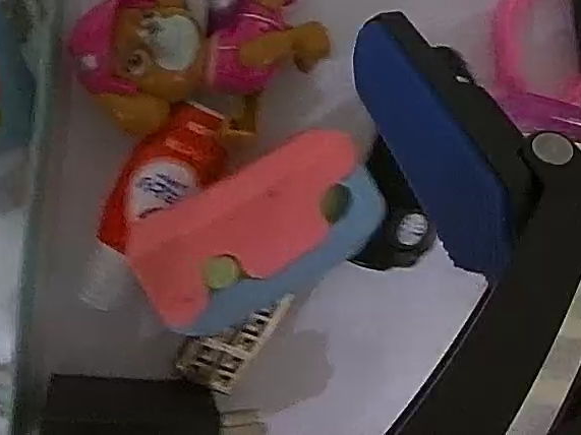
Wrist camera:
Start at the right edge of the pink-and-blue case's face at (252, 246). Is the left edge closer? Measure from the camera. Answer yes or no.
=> Yes
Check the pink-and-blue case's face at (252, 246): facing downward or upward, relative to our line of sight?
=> Down
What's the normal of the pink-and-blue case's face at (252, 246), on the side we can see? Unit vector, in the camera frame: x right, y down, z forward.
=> [0.33, 0.18, -0.93]
